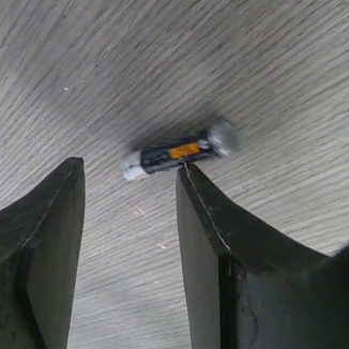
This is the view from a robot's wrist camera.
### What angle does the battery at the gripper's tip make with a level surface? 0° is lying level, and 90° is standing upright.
0 degrees

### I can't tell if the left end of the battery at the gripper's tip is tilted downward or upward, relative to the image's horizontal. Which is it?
Downward

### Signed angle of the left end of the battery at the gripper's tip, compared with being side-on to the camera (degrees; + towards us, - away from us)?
-35

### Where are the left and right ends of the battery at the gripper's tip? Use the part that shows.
<121, 169> and <238, 135>

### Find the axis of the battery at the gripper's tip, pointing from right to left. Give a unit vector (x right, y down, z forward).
x=-0.79, y=0.20, z=0.59

